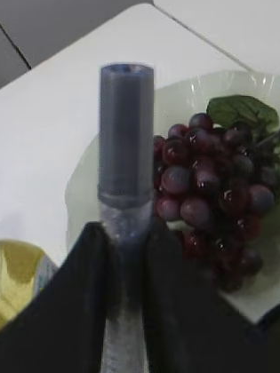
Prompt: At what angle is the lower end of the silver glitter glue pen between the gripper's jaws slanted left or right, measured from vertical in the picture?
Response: 1° left.

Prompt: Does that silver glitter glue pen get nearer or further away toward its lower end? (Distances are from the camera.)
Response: Further away.

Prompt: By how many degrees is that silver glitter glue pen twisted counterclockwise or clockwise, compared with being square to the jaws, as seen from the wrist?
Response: 0°.

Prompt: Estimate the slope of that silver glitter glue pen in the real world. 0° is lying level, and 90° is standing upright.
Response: 56°.

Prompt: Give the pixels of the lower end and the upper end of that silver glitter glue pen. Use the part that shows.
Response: 123,372 and 127,64

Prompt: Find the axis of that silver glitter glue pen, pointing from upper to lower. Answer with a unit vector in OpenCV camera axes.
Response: x=-0.02, y=0.91, z=0.40

